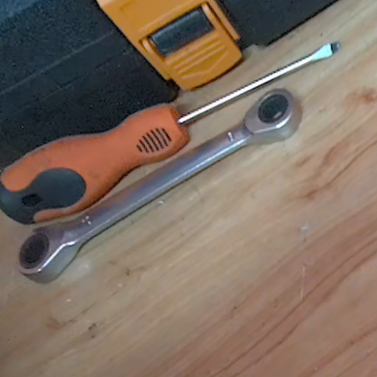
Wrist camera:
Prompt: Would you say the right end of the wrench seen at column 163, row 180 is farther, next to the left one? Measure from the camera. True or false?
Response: false

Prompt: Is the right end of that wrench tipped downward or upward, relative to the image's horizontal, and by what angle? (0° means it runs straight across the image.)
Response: up by 30 degrees

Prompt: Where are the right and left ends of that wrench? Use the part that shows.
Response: column 298, row 103 and column 16, row 265

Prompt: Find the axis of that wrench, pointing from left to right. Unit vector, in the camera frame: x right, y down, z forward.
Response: x=0.82, y=-0.48, z=-0.31

